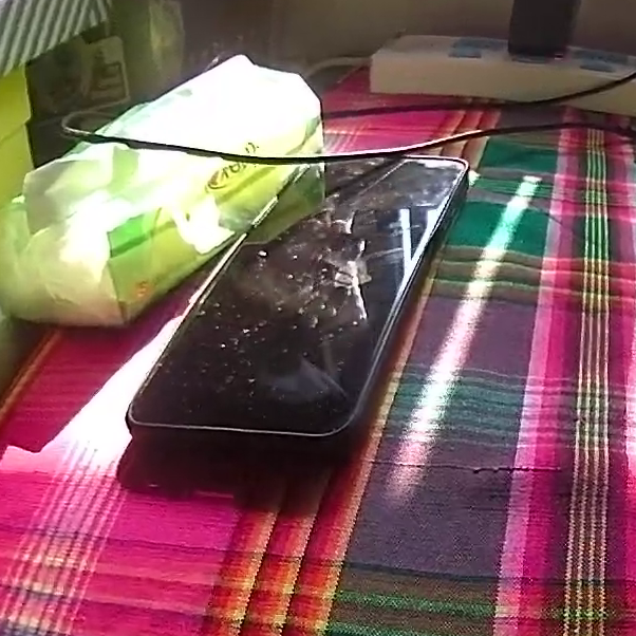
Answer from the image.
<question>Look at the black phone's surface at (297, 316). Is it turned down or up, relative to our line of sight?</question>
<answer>Up.</answer>
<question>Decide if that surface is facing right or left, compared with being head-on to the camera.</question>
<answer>Left.</answer>
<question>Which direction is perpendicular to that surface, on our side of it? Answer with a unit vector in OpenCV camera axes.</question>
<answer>[-0.16, -0.79, -0.59]</answer>
